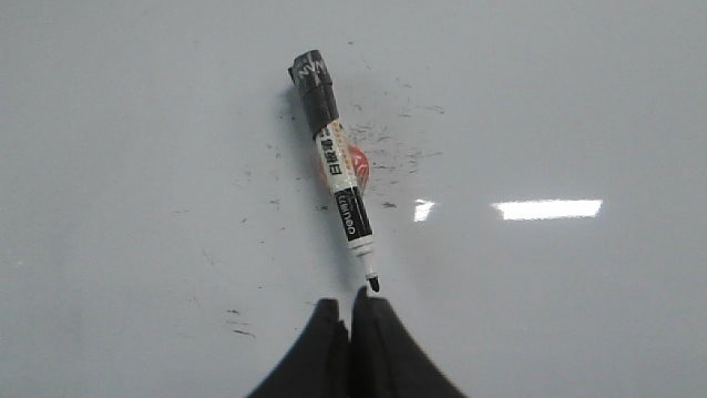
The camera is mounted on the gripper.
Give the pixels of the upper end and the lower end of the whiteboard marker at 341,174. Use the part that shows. 305,52 and 375,291
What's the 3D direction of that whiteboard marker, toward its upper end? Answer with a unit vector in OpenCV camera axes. (-0.28, -0.96, 0.07)
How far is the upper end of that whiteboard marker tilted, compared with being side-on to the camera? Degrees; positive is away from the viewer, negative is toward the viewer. 7
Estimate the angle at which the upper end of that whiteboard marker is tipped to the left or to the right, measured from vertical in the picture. left by 16°
